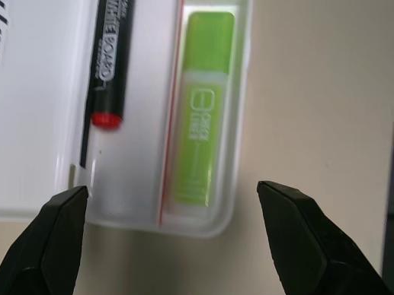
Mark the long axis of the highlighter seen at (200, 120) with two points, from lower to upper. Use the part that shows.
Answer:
(186, 216) and (215, 11)
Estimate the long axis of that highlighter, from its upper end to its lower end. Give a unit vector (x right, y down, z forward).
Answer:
x=-0.13, y=0.97, z=-0.19
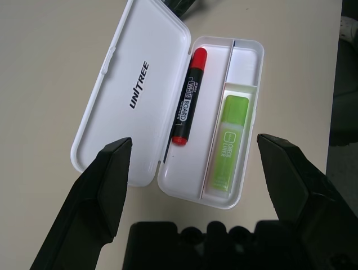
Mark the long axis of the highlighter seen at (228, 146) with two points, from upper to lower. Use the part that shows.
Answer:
(238, 96) and (217, 195)
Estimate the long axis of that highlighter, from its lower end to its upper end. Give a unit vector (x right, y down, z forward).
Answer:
x=0.25, y=-0.93, z=0.27
